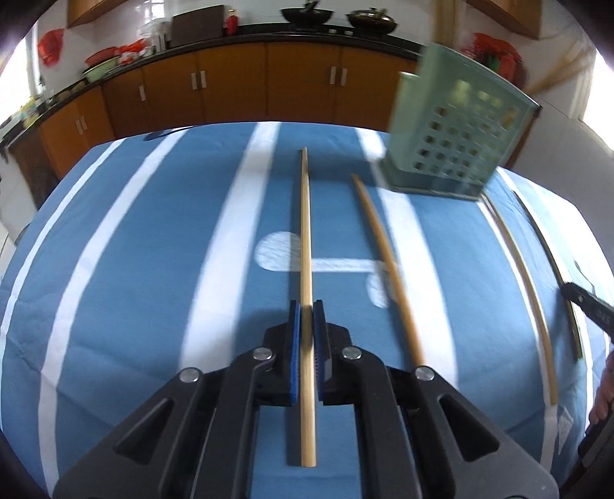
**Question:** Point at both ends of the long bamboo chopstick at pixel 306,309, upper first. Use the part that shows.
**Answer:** 304,148 and 308,467

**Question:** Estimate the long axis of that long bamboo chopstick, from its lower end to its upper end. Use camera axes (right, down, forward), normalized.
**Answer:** (-0.01, -0.78, 0.62)

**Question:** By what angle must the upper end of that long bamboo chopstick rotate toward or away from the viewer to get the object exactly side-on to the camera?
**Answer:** turn it toward the viewer by 40 degrees

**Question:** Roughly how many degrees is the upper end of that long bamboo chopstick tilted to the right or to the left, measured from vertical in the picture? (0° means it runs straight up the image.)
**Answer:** left by 1 degree

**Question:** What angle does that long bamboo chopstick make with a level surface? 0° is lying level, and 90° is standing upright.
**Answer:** 1 degree

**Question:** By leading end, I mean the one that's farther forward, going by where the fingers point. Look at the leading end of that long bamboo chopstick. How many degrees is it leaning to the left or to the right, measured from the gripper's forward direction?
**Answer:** left by 1 degree

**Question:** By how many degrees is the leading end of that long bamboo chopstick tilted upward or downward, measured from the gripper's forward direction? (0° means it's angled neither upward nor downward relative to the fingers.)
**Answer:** up by 37 degrees

